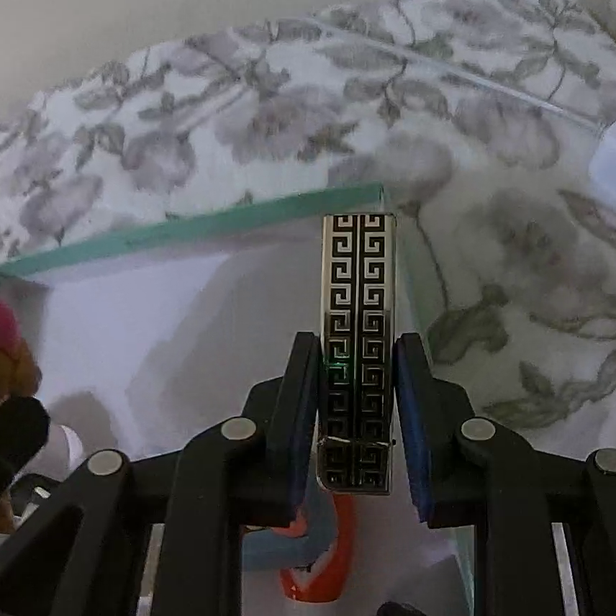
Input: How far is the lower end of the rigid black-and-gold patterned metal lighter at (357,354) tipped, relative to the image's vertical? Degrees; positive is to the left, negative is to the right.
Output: 2
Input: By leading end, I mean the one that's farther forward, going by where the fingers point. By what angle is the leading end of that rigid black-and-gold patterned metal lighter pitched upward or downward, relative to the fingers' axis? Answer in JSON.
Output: {"direction": "up", "degrees": 57}
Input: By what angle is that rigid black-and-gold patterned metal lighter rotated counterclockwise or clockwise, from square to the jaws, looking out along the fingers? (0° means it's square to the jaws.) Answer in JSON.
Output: {"direction": "CW", "degrees": 3}
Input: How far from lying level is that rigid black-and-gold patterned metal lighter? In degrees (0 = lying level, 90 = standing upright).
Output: 13°
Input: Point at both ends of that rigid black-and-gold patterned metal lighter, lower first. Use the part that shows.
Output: (351,495) and (362,211)
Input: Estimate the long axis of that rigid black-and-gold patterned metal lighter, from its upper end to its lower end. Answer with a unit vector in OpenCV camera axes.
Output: (-0.06, 0.99, -0.13)
